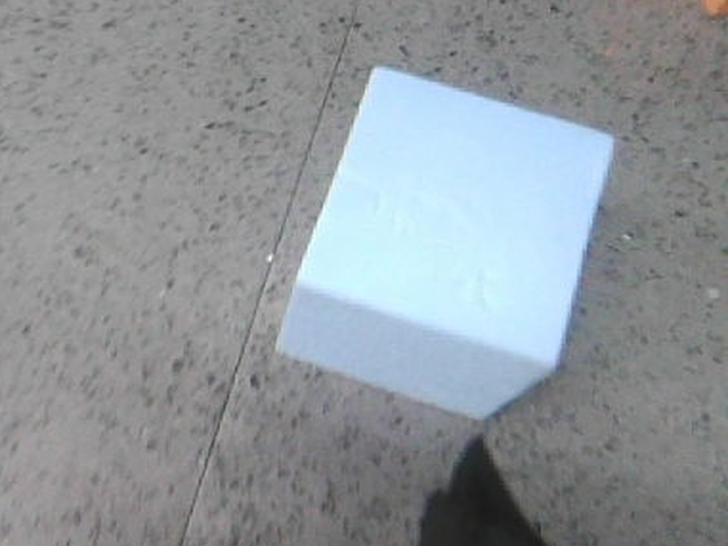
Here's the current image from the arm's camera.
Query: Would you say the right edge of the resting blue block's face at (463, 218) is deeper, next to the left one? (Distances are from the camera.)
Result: Yes
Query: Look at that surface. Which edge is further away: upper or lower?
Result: Upper
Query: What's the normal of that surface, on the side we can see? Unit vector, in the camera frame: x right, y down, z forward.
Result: (0.17, -0.37, -0.91)
